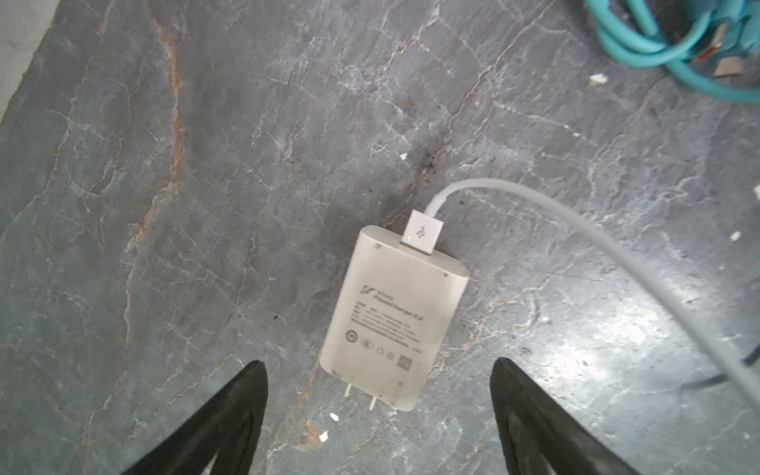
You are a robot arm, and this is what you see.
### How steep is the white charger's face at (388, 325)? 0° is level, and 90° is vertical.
2 deg.

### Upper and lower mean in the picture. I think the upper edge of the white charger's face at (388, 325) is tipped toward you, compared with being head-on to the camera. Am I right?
Yes.

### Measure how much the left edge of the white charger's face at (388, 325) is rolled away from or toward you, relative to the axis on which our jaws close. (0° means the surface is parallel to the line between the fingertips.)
12 deg away.

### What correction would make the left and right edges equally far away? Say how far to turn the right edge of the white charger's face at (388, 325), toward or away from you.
Turn it 11 deg away from me.

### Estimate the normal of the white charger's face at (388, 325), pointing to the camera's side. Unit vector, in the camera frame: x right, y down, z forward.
(-0.20, 0.14, -0.97)

